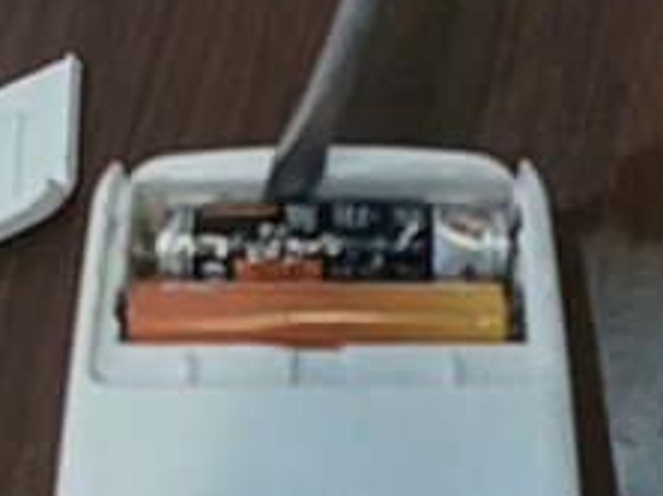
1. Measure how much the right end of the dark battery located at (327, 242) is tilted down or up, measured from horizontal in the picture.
0 degrees
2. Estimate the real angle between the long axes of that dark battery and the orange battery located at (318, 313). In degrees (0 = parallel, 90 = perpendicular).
2 degrees
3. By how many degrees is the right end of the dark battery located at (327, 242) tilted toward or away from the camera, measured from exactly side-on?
0 degrees
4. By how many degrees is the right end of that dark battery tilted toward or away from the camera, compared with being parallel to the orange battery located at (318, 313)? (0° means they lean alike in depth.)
2 degrees toward
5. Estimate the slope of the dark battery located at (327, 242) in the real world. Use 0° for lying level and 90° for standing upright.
26 degrees
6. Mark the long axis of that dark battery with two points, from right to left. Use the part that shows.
(512, 242) and (141, 244)
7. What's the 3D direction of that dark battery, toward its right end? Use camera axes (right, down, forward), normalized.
(1.00, 0.00, 0.00)
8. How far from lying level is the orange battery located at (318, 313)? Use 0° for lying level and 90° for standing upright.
27 degrees
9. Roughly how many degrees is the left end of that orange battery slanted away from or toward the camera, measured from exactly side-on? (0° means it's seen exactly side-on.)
1 degree toward
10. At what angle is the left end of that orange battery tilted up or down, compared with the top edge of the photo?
1 degree down
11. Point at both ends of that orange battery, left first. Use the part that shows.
(126, 315) and (509, 312)
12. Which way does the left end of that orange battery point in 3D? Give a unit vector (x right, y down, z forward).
(-1.00, 0.01, -0.03)
